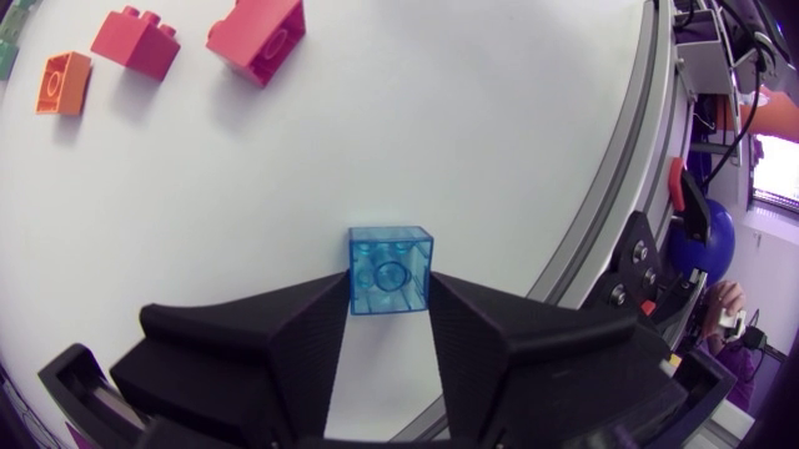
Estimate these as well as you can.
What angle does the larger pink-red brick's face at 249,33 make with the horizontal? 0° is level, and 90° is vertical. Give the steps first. Normal (right, down, forward): x=0.26, y=0.24, z=-0.93
Up: x=0.26, y=0.25, z=-0.93
Result: 0°
